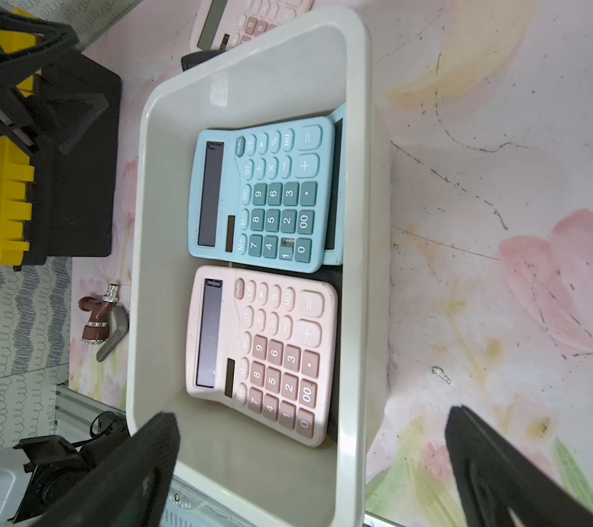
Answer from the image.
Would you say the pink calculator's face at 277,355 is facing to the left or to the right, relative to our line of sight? To the left.
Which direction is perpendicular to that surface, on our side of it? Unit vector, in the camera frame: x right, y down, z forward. [-0.56, -0.04, -0.83]
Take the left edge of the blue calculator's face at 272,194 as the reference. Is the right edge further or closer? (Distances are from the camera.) Closer.
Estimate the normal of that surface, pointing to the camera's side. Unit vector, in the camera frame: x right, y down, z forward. [-0.55, -0.02, -0.83]
